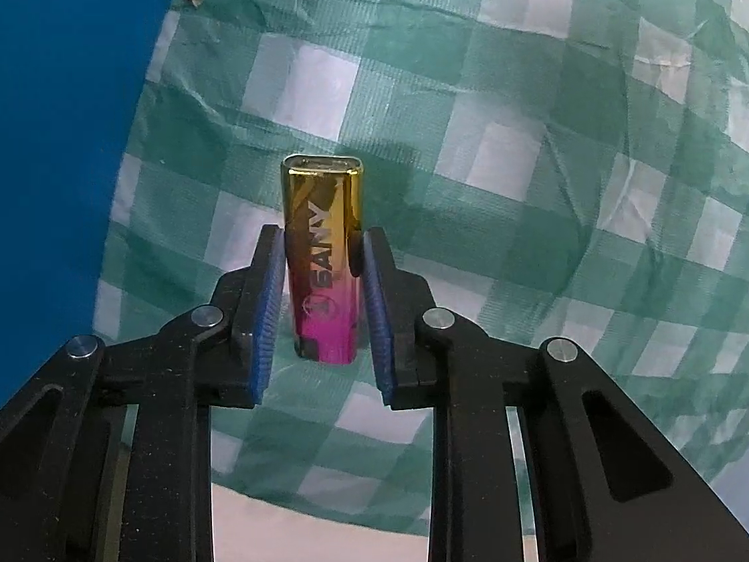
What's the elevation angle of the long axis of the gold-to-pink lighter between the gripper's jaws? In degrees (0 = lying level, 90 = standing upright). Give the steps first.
Ends: upper (316,153); lower (330,366)
Axis, lower to upper (right, down, forward): (-0.01, -0.85, -0.53)
Up: (0.01, 0.39, -0.92)
Result: 9°.
